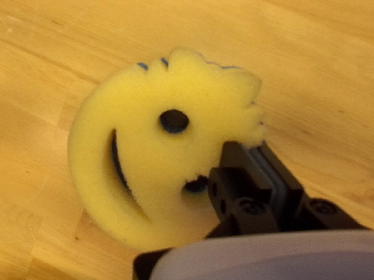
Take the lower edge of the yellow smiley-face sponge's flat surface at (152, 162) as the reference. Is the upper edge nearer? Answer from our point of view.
yes

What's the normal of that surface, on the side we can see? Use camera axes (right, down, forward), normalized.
[-0.06, 0.28, -0.96]

